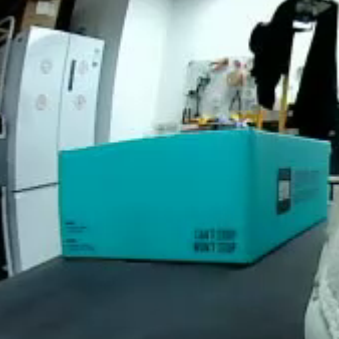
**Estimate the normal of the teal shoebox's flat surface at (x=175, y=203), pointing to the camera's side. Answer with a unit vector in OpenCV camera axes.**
(-0.55, 0.05, -0.83)

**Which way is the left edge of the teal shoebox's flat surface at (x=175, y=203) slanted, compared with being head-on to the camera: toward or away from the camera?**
Away

